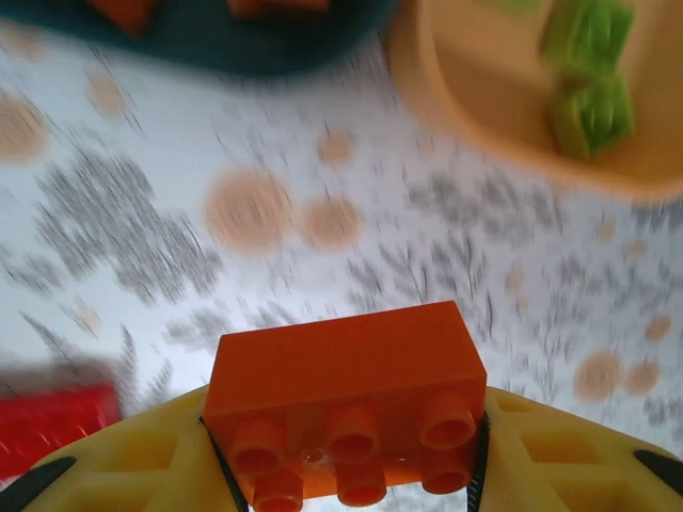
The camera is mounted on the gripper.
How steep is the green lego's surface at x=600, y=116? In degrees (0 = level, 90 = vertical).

10°

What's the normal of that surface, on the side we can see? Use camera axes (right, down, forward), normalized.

(0.06, 0.30, -0.95)

